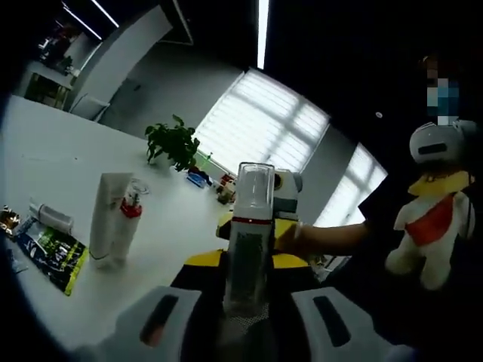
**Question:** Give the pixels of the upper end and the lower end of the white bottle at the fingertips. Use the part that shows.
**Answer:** (257, 162) and (242, 318)

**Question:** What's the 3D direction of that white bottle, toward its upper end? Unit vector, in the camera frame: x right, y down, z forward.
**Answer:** x=0.10, y=-0.96, z=0.27

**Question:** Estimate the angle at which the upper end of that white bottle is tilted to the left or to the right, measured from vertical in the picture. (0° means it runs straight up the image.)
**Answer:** 5 degrees right

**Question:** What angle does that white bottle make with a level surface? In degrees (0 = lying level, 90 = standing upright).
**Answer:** 56 degrees

